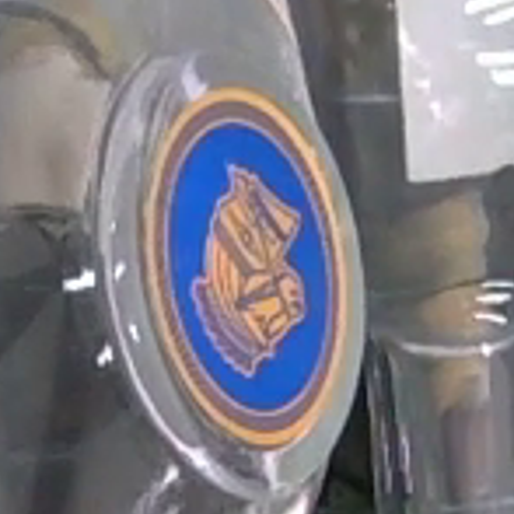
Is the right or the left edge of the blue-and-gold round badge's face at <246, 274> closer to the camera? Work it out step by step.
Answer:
Normal (right, down, forward): x=0.61, y=-0.29, z=-0.74
Result: The left edge
